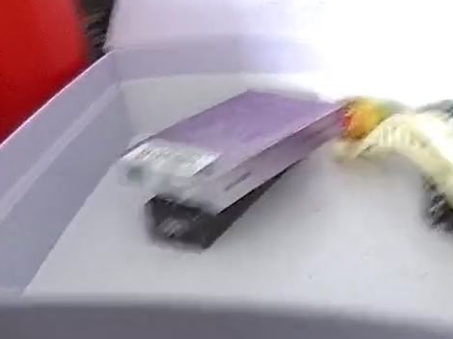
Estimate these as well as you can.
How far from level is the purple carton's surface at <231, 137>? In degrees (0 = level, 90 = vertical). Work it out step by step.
Normal (right, down, forward): x=-0.10, y=-0.89, z=-0.45
Up: x=-0.09, y=-0.89, z=-0.44
Result: 1 deg
